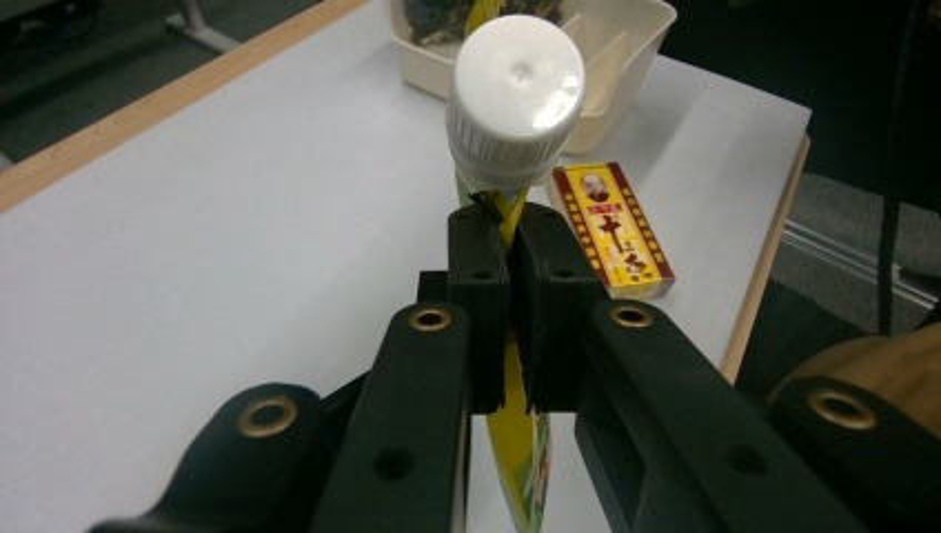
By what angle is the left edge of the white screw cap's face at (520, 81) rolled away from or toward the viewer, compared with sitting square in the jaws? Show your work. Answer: Normal (right, down, forward): x=0.05, y=-0.12, z=-0.99
Line between the fingertips: x=1.00, y=0.00, z=0.00
Result: 3° toward
